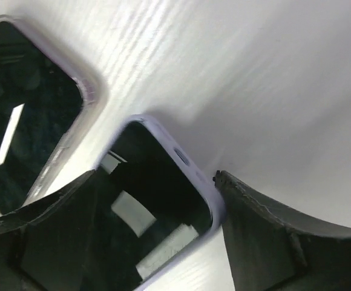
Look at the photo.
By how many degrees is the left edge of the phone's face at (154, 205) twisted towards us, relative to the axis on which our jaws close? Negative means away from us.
-24
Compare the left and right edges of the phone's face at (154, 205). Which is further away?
Left
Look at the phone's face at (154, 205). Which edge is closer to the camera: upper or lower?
Upper
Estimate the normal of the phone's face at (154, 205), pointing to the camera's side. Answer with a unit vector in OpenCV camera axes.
x=-0.35, y=0.25, z=-0.90
